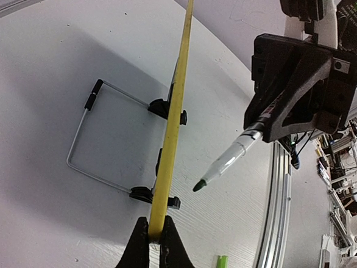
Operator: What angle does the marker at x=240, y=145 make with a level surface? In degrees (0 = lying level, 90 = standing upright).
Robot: 21 degrees
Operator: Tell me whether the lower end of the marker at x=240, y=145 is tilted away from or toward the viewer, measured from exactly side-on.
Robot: Toward the viewer
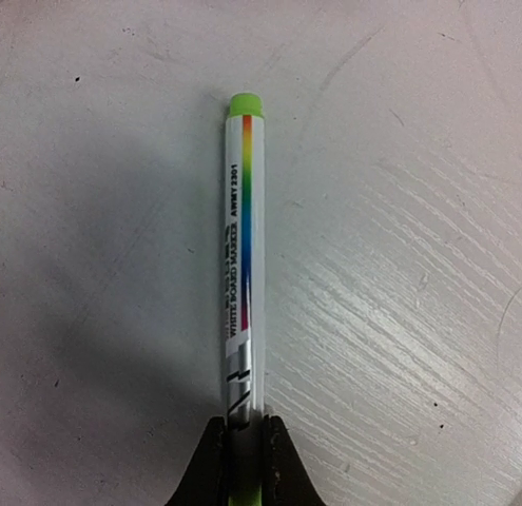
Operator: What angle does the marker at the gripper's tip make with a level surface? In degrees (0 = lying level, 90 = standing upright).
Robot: 2 degrees
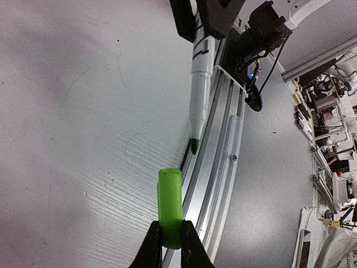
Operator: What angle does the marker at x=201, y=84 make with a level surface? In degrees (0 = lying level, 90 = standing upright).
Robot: 22 degrees
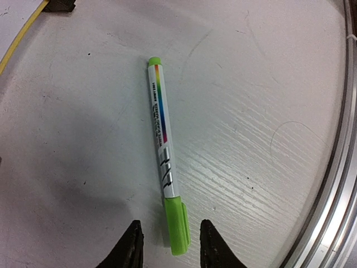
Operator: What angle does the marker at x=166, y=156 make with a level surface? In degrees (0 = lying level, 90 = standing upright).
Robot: 1 degree
